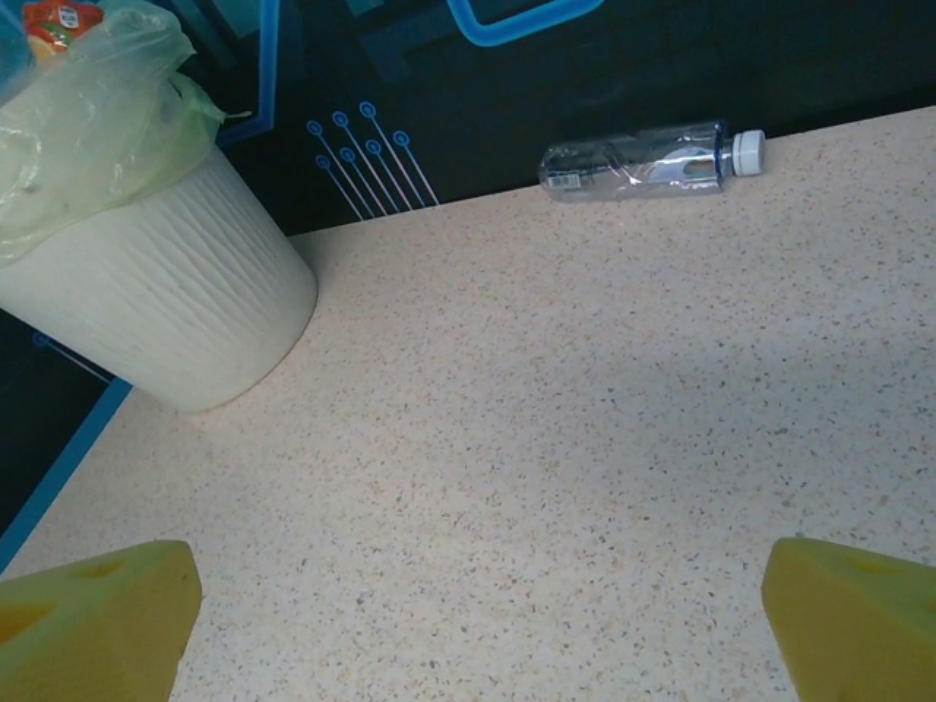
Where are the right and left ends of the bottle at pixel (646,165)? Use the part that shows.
(763,151) and (540,178)
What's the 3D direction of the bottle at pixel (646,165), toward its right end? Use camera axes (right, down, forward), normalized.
[0.85, 0.04, -0.53]
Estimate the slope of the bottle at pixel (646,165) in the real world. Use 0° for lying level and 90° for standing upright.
2 degrees
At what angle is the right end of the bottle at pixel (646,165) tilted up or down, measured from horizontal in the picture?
7 degrees up
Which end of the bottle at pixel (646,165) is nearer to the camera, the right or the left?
Right
